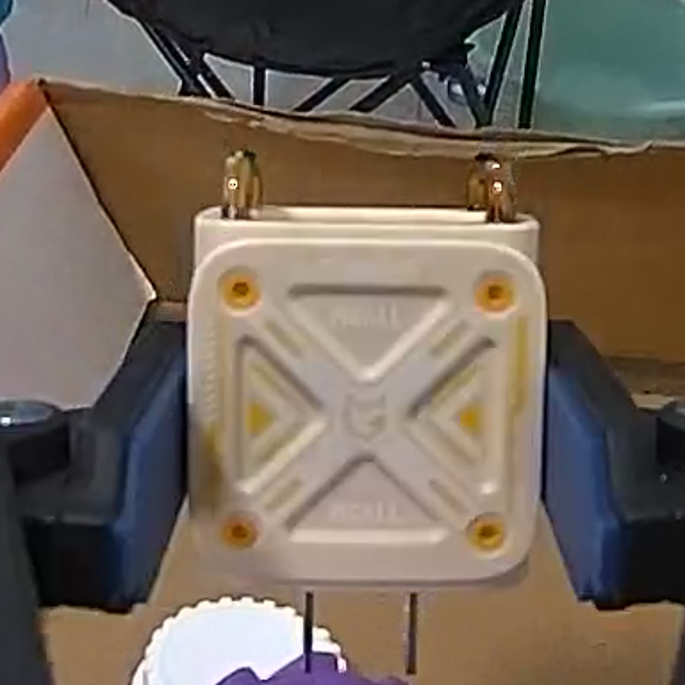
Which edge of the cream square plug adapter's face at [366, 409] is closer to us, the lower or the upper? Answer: upper
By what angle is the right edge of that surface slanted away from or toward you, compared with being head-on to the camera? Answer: 4 degrees away
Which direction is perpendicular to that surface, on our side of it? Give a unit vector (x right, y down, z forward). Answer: [0.04, 0.16, -0.99]
